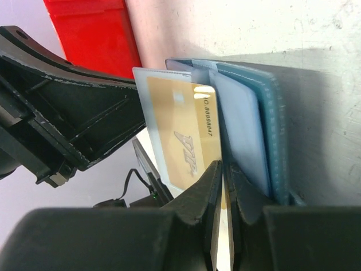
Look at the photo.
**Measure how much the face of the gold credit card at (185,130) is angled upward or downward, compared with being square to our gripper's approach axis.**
19 deg up.

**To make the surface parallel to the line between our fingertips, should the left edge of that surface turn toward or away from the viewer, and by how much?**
Turn it 35 deg toward the viewer.

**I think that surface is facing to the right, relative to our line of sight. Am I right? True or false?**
False.

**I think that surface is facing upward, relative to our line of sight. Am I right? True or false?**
False.

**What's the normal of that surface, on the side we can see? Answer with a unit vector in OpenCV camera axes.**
[-0.69, 0.42, -0.59]

